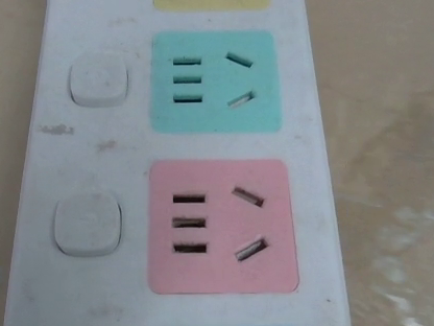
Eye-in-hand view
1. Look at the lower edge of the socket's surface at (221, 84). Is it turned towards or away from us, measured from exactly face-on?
towards
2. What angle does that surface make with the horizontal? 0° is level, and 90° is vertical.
10°
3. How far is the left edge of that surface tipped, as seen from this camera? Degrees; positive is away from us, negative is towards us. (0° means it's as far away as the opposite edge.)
-7
